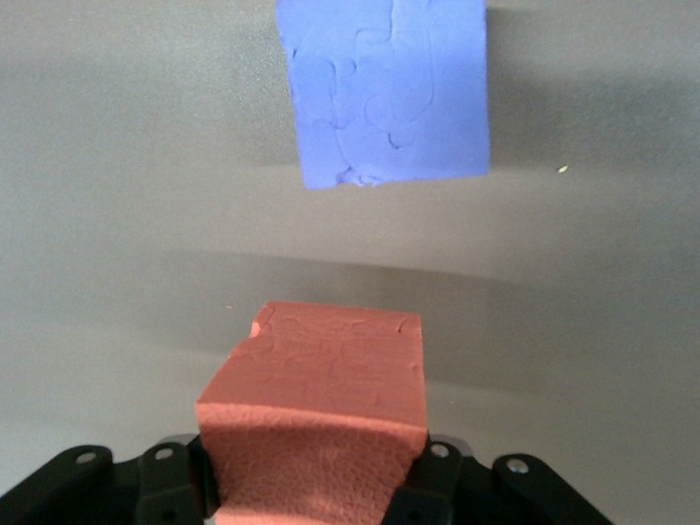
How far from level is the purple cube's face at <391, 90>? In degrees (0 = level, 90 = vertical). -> 2°
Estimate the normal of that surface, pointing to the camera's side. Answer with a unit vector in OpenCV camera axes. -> x=-0.17, y=0.34, z=-0.93
